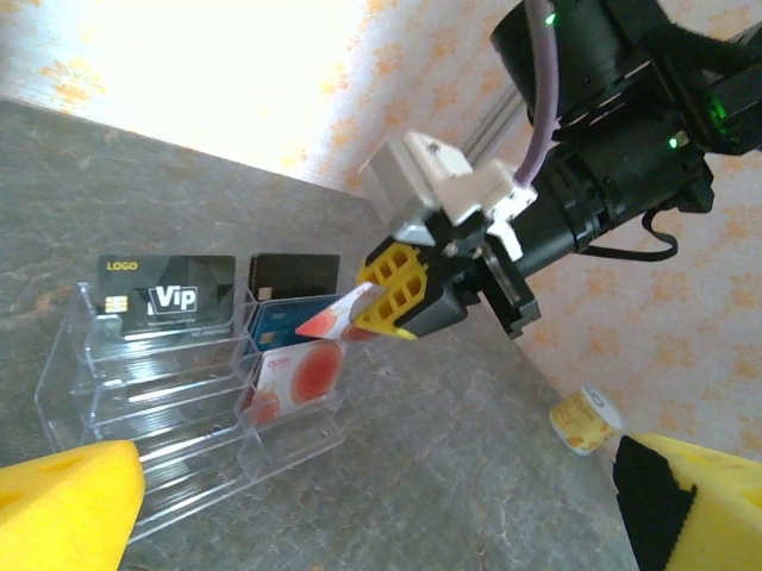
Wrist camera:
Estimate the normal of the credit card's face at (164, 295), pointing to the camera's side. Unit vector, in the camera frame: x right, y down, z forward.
[0.82, 0.07, -0.57]

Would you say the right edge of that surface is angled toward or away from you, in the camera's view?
Away.

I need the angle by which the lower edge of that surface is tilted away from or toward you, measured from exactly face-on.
6° away.

